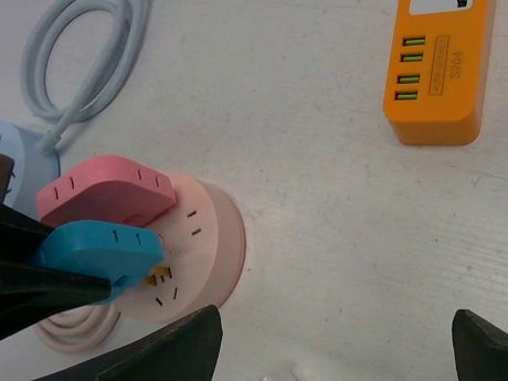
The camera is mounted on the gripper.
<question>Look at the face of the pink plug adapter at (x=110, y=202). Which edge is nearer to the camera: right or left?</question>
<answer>left</answer>
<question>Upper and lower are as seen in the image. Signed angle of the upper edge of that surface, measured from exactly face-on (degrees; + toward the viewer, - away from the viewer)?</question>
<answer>58</answer>
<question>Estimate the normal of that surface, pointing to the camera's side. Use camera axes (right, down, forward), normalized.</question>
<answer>(0.26, 0.83, -0.49)</answer>
